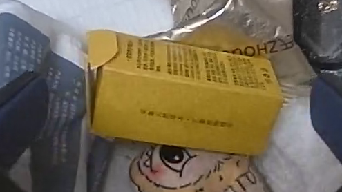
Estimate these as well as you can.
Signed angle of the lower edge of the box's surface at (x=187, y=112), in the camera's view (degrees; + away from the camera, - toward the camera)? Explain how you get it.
Normal (right, down, forward): (0.06, 0.48, -0.88)
Result: 30
